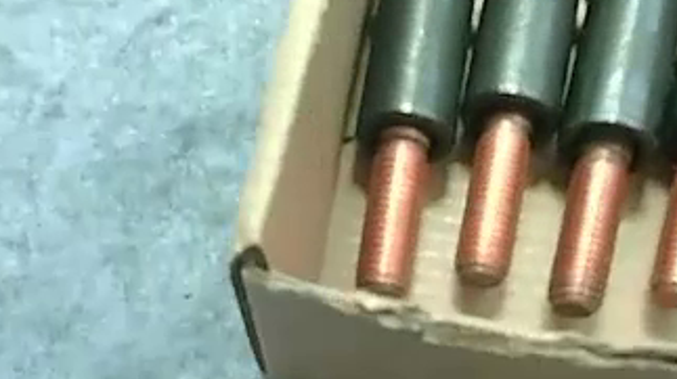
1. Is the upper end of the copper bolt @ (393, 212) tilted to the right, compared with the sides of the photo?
yes
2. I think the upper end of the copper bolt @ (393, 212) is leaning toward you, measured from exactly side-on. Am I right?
no
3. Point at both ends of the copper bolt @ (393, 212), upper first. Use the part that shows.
(408, 127) and (380, 294)
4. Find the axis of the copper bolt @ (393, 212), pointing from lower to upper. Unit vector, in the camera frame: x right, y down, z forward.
(0.17, -0.88, 0.44)
